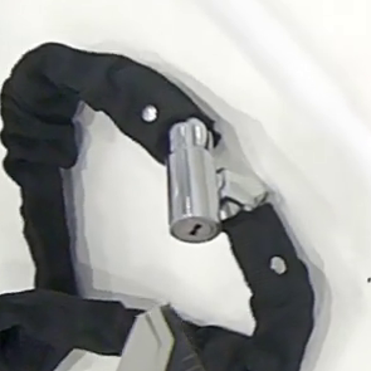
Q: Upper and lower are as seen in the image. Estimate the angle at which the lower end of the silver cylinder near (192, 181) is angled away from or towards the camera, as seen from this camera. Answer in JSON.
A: {"direction": "towards", "degrees": 38}
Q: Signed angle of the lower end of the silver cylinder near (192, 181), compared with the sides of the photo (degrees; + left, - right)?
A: -6
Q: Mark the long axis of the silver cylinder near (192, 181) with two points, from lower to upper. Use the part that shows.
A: (198, 242) and (186, 118)
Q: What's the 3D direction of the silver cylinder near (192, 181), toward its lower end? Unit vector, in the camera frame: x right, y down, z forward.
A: x=0.04, y=0.80, z=-0.60
